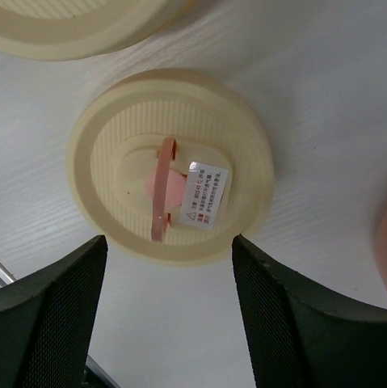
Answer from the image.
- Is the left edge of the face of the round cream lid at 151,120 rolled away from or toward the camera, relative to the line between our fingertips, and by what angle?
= Away by 14 degrees
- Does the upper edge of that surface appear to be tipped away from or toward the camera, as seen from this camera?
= Toward
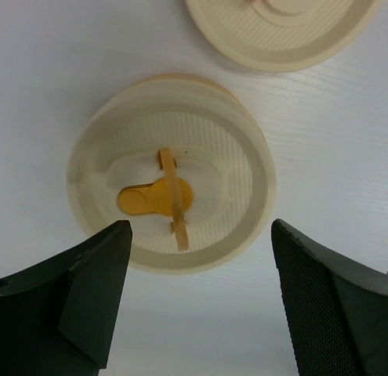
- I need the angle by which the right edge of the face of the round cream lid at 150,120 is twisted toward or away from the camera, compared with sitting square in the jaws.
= Away by 4 degrees
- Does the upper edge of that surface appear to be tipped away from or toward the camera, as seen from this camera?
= Toward
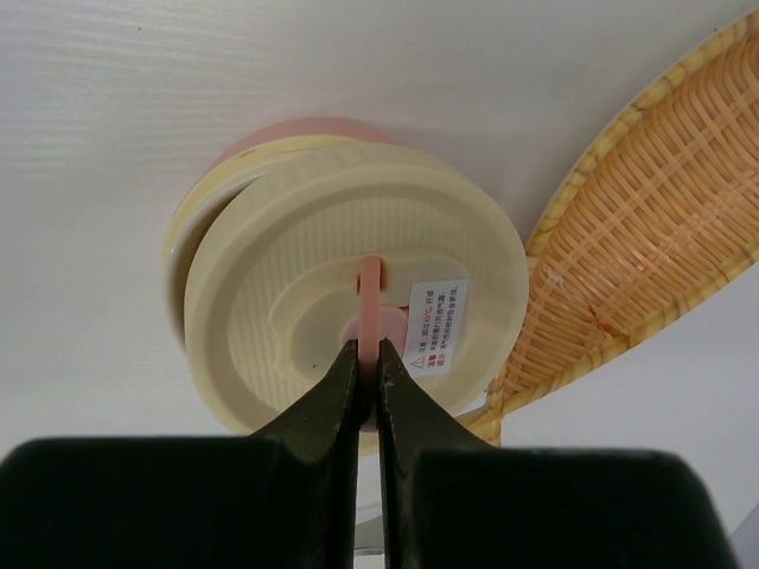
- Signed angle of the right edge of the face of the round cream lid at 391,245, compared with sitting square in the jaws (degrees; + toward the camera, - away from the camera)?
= -11
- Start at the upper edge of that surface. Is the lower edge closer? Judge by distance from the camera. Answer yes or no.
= No
